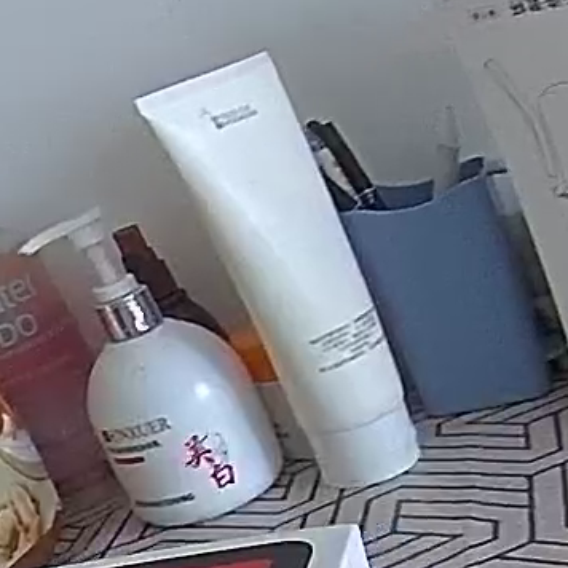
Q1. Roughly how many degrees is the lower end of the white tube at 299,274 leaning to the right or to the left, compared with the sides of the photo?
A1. to the right by 24°

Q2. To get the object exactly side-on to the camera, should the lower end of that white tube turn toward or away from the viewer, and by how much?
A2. turn it toward the viewer by 7°

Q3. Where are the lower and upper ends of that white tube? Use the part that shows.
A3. 383,481 and 200,74

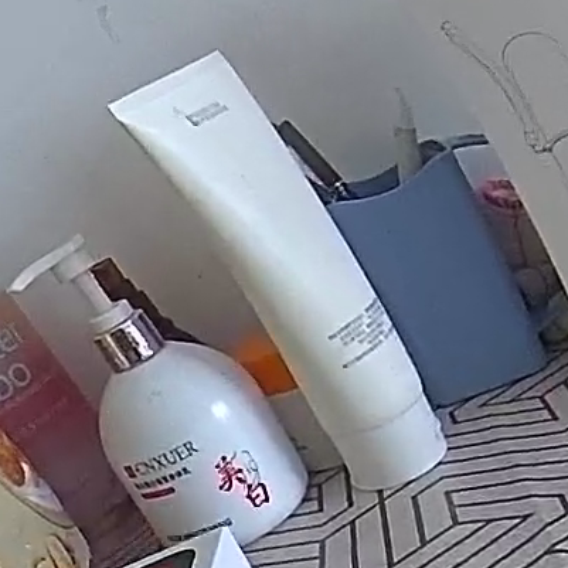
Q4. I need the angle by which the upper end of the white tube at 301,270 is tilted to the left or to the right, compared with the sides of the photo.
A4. to the left by 29°

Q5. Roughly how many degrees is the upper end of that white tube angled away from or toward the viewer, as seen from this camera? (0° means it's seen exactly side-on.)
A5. toward the viewer by 6°

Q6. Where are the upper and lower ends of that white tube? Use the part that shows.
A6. 175,71 and 405,482

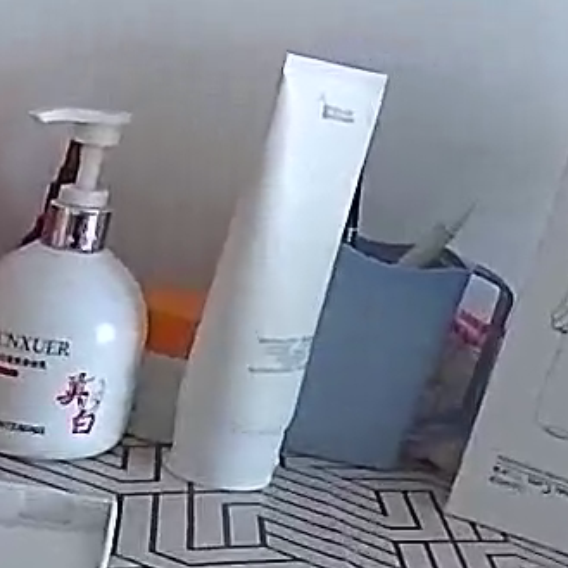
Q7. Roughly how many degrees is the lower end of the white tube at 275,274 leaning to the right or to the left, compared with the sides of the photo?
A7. to the left by 19°

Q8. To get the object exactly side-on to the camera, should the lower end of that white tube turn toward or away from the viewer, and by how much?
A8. turn it toward the viewer by 6°

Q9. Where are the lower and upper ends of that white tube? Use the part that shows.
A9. 207,487 and 351,66

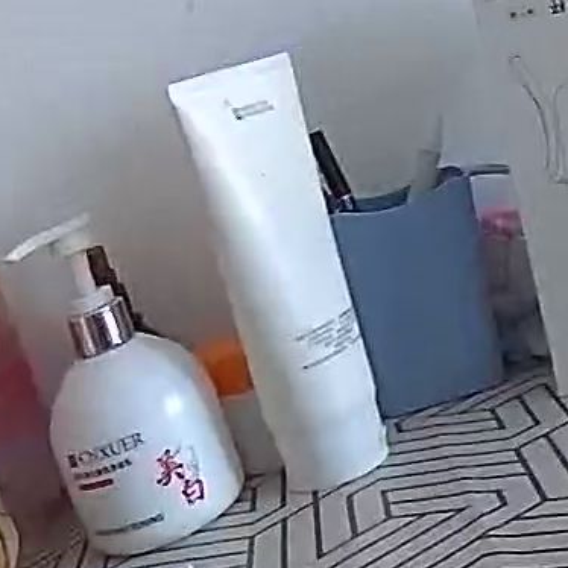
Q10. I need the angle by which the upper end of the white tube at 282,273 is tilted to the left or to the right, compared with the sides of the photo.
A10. to the left by 14°

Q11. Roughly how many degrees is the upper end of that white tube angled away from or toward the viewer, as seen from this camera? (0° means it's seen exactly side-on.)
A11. toward the viewer by 5°

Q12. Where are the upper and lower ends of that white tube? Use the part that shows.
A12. 232,64 and 340,483

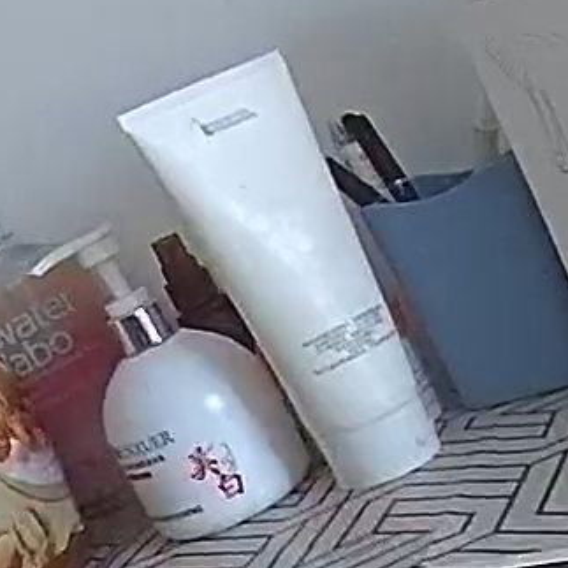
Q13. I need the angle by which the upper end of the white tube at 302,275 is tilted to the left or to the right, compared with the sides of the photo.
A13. to the left by 25°

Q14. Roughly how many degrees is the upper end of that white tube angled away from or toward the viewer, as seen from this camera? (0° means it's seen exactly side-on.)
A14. toward the viewer by 3°

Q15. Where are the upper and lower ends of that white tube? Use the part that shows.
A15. 204,77 and 395,478

